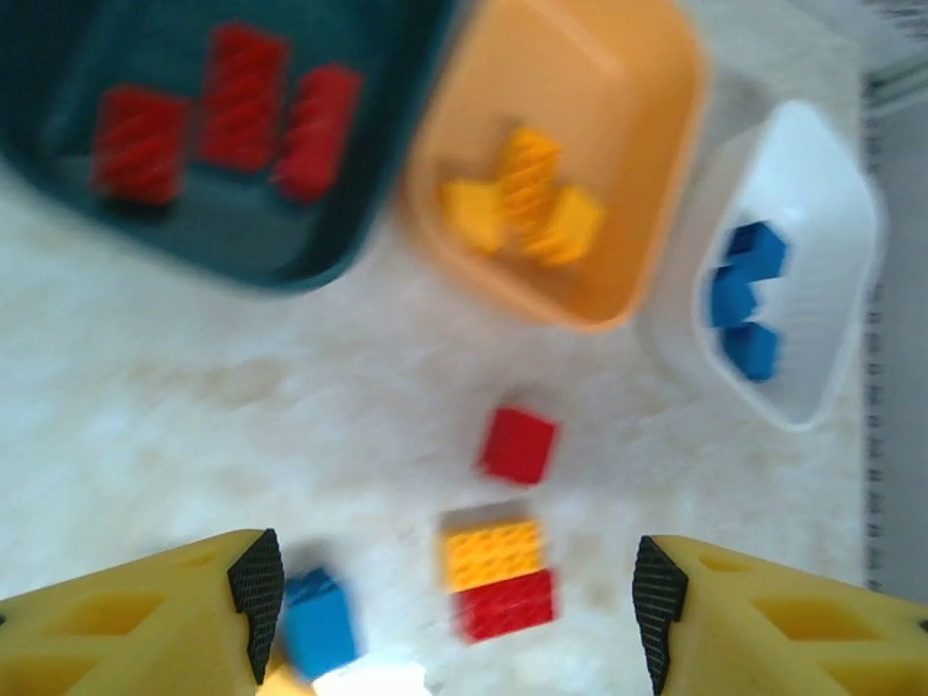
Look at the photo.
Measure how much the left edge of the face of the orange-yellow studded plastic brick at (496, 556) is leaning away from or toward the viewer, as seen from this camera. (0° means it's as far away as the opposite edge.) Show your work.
Normal (right, down, forward): (0.46, -0.11, -0.88)
Result: Toward the viewer by 31 degrees

